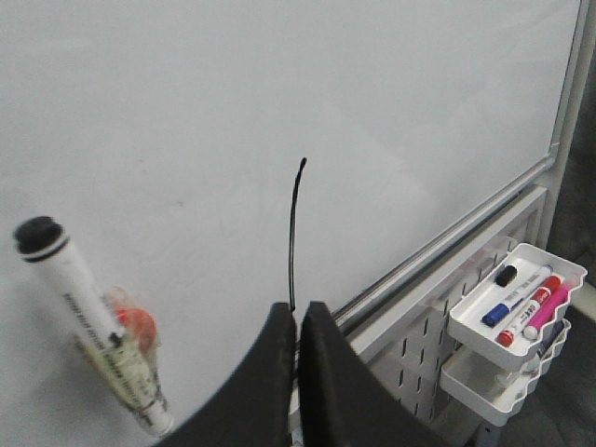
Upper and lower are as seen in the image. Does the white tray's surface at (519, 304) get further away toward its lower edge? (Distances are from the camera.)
no

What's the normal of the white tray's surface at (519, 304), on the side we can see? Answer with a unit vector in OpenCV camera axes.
(-0.10, -0.87, -0.48)

